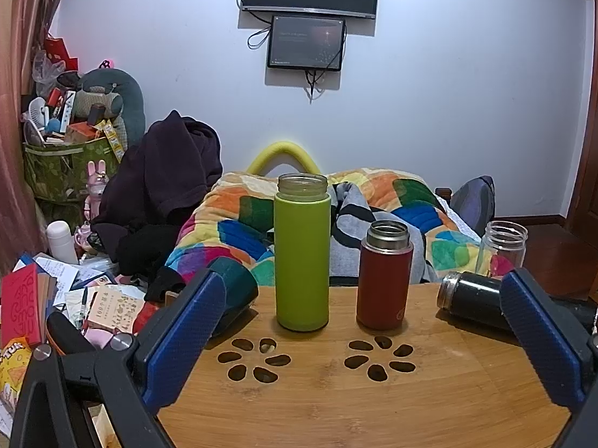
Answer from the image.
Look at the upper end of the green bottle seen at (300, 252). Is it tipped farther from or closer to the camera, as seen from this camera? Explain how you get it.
Ends: upper (304, 173); lower (300, 331)
Axis, lower to upper (right, down, forward): [0.04, -0.94, -0.33]
Result: closer

